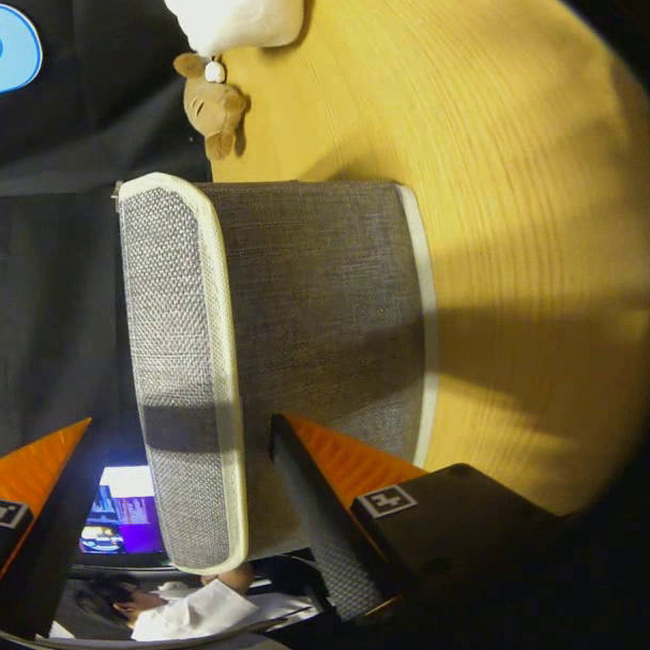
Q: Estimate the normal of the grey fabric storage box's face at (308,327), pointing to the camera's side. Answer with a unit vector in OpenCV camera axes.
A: [0.52, 0.01, -0.85]
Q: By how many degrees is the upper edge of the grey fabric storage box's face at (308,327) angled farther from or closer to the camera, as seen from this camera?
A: Closer by 1 deg
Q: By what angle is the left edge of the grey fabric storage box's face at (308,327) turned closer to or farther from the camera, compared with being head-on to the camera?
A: Closer by 29 deg
